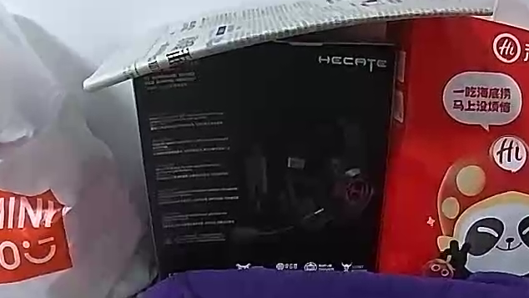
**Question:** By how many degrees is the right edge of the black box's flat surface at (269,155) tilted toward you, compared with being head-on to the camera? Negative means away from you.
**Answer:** -4

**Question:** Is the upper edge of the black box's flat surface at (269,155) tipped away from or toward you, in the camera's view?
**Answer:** Toward

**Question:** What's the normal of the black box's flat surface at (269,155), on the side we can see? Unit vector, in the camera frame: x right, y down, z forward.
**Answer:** x=0.05, y=0.27, z=-0.96

